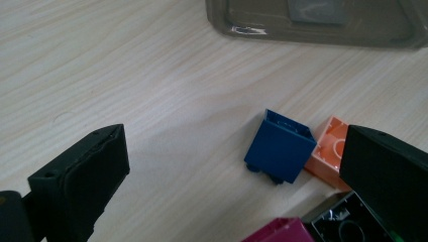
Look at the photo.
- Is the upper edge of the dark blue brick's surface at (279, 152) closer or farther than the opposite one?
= Closer.
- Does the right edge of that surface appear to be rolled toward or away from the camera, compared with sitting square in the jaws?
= Toward the camera.
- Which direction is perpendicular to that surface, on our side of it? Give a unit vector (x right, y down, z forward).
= x=-0.27, y=0.26, z=-0.93
